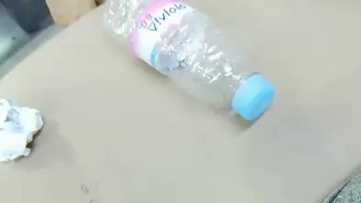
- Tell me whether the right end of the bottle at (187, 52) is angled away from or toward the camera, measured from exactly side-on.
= toward
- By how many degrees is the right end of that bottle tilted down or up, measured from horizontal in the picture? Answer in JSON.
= {"direction": "down", "degrees": 34}
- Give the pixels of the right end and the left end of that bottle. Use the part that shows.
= (265, 109) and (105, 3)
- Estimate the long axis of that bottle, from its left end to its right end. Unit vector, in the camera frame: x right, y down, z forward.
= x=0.75, y=0.58, z=-0.31
